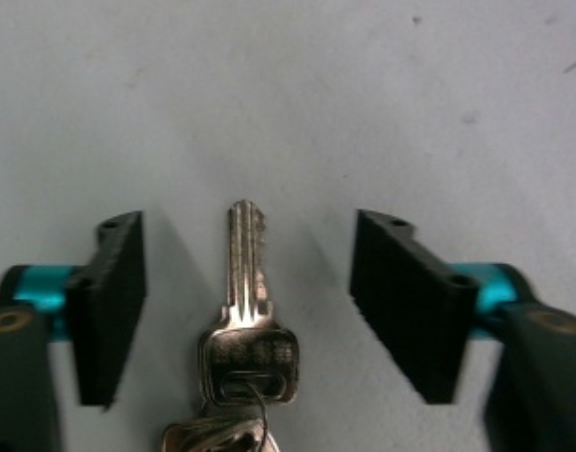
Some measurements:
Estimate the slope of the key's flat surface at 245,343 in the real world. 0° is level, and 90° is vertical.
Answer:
2°
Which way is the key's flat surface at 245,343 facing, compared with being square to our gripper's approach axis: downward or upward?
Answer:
up
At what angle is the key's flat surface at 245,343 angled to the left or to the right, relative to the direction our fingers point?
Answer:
left by 2°
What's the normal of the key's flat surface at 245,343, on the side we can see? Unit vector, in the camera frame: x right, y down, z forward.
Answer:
[0.17, -0.12, -0.98]
